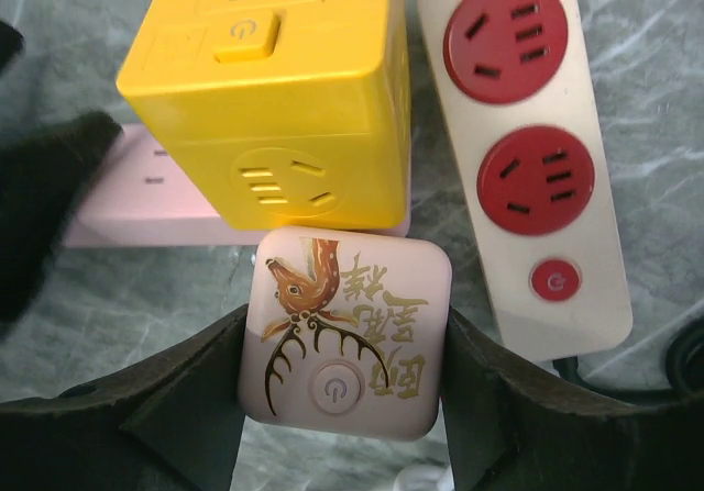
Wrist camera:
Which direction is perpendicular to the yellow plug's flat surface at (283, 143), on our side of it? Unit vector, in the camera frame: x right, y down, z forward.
[-0.10, 0.86, -0.50]
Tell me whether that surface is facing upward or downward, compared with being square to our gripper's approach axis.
Down.
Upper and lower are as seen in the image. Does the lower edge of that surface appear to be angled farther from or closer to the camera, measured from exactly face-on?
Farther.
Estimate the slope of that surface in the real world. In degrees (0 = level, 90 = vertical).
45 deg.
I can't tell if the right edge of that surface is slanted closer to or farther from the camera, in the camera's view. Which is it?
Closer.
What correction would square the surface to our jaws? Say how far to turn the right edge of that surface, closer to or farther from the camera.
Turn it 5 deg farther from the camera.
